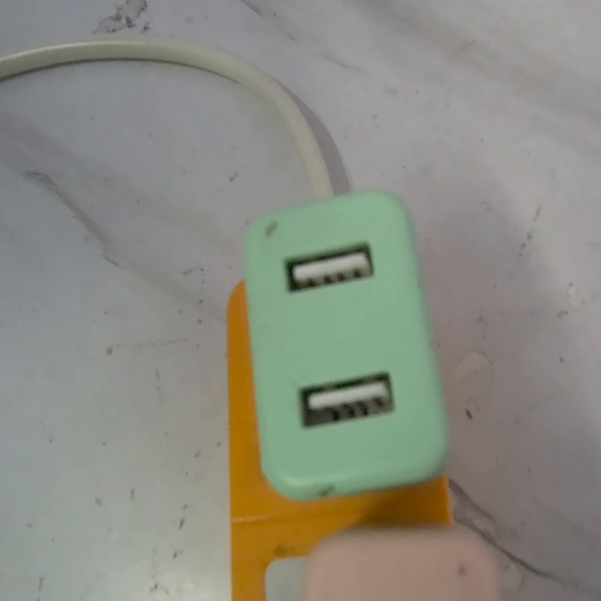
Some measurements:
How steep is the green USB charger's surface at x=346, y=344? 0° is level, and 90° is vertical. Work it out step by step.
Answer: Normal (right, down, forward): (-0.28, -0.32, -0.91)
Up: (-0.22, -0.35, -0.91)
Result: 4°.
